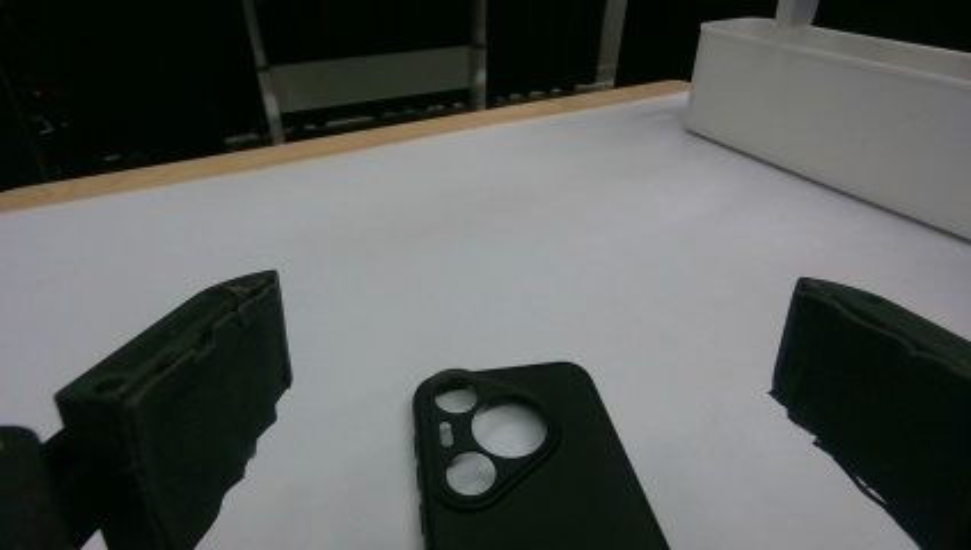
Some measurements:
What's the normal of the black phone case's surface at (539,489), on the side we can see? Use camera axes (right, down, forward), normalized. (0.02, -0.81, -0.58)
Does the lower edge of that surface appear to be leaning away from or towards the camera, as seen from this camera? Towards the camera
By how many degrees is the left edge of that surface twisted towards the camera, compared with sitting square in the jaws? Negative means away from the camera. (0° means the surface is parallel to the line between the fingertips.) 1
